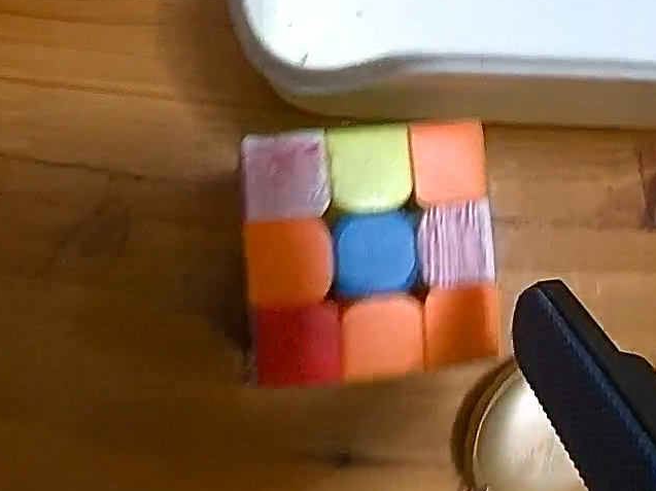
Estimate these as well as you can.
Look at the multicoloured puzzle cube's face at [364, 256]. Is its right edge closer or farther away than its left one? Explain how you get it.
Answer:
Normal (right, down, forward): [0.12, 0.03, -0.99]
Result: farther away
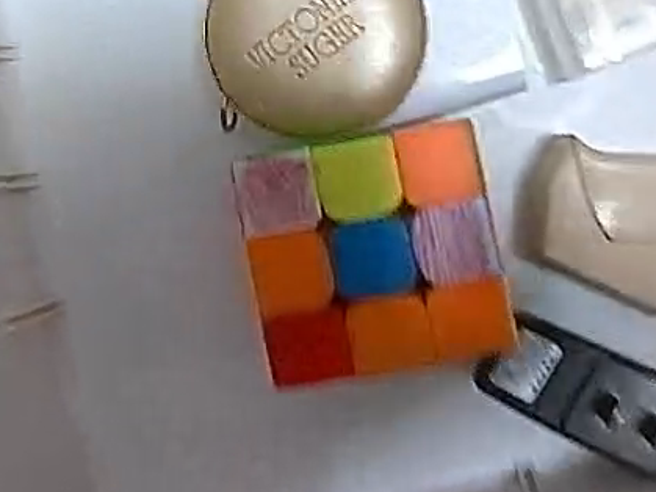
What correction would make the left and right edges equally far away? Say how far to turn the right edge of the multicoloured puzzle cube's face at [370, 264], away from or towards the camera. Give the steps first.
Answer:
Normal (right, down, forward): [-0.05, 0.09, -0.99]
Result: 0 degrees
